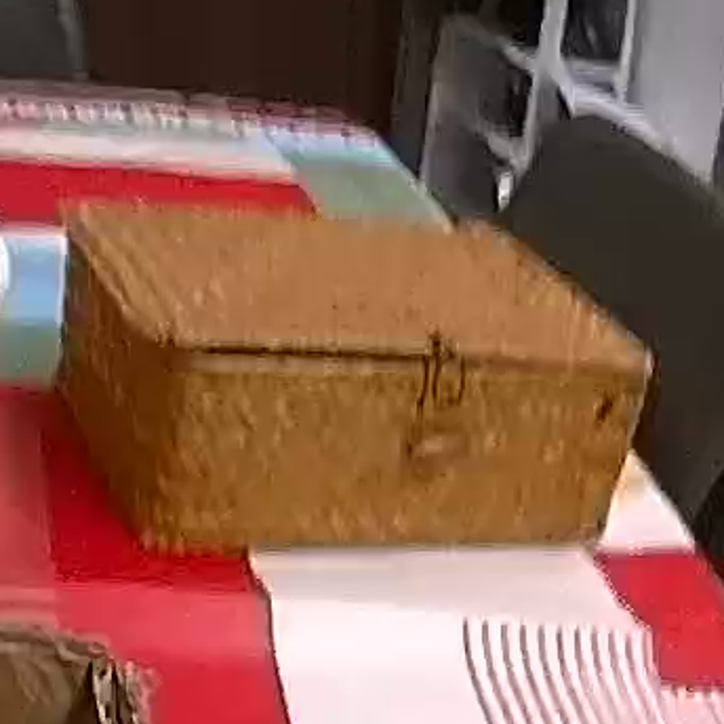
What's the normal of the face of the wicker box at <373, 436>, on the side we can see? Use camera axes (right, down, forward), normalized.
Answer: x=0.43, y=0.42, z=-0.80
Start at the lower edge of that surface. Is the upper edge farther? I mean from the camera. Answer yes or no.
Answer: no
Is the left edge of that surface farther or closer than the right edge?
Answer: closer
